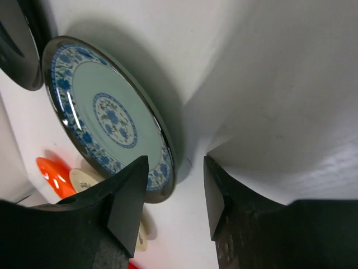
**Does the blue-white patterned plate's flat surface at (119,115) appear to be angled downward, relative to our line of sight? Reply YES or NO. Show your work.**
Normal (right, down, forward): (-0.58, 0.53, -0.62)
Result: YES

